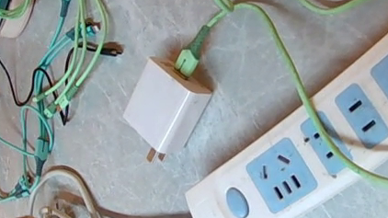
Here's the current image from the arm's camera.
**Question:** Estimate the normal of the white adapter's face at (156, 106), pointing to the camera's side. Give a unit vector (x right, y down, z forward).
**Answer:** [-0.59, -0.01, -0.80]

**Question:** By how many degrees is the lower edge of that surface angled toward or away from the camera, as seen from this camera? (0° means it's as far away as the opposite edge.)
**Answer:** toward by 1 degree

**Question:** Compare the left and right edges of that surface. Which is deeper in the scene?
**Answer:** left

